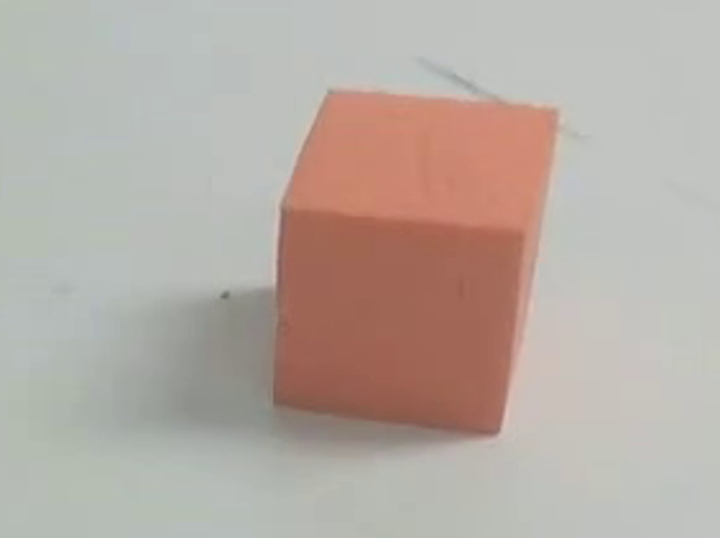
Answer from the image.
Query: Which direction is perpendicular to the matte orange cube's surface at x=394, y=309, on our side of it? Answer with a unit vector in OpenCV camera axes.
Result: x=-0.19, y=0.54, z=-0.82
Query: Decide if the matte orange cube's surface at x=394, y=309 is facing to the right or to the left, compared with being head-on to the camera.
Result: To the left
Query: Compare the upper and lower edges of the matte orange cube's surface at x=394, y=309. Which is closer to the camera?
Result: The upper edge
